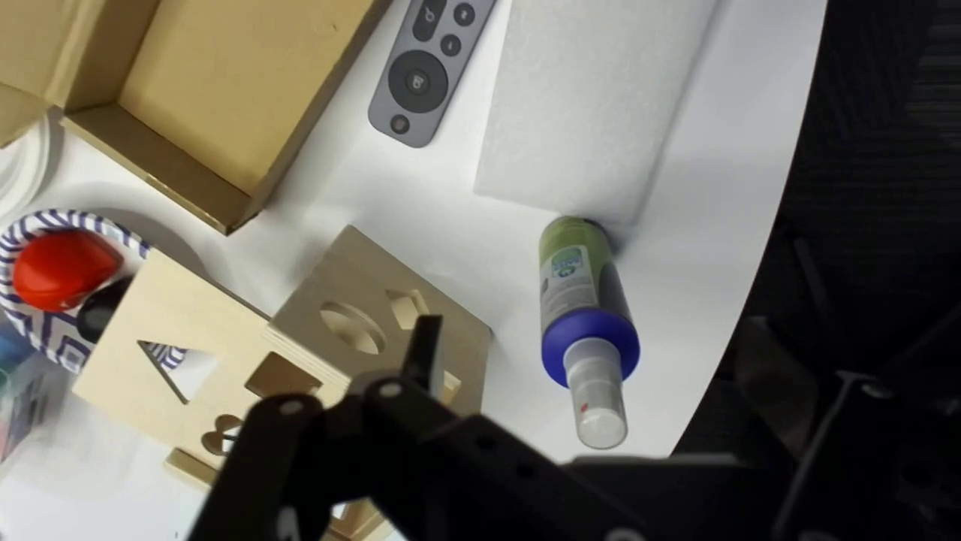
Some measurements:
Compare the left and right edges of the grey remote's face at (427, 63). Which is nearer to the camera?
The right edge.
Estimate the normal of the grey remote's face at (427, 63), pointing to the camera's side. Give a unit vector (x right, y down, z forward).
x=-0.07, y=0.46, z=-0.88
